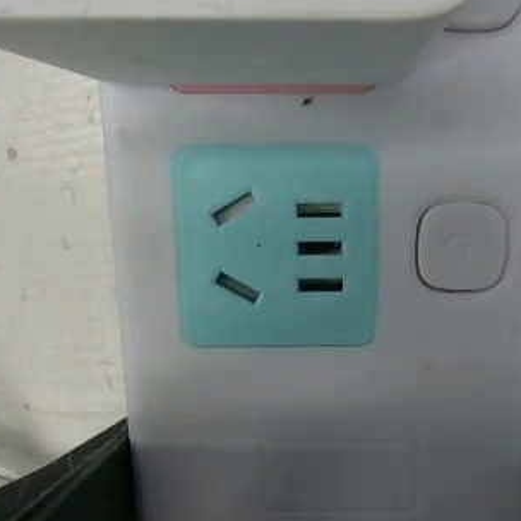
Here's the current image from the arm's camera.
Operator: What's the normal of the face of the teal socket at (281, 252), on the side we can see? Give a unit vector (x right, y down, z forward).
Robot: x=-0.14, y=0.12, z=-0.98
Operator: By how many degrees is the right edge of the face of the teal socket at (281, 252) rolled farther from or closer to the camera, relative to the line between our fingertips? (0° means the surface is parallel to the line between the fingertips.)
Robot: 1 deg closer to the camera
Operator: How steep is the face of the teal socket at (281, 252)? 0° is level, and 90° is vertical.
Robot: 15 deg
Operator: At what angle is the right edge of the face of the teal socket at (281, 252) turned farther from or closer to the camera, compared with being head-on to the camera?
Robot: 6 deg closer to the camera
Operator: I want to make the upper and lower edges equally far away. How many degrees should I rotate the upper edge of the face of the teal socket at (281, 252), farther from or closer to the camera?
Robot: Turn it 7 deg farther from the camera
